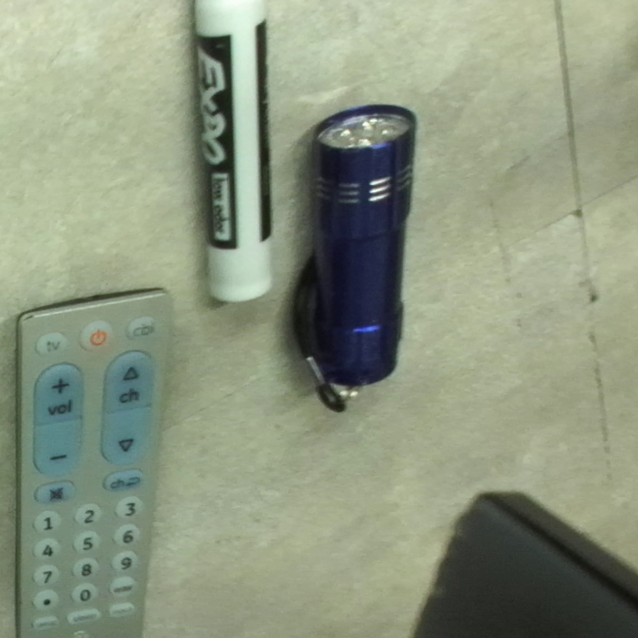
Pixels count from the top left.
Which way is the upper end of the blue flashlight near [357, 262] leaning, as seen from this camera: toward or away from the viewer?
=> toward the viewer
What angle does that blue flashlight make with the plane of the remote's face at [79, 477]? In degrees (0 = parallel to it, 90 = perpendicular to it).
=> 8°
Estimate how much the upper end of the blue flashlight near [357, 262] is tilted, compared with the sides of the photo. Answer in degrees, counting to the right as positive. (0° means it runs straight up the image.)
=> 6
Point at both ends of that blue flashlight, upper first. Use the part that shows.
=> [373, 105] and [343, 409]
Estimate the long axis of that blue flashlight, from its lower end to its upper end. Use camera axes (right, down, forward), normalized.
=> [0.02, -0.79, -0.61]
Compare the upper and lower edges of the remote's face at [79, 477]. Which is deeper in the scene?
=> the lower edge
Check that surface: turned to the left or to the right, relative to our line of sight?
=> to the right
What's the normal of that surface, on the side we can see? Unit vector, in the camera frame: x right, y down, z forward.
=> [0.51, 0.41, -0.75]
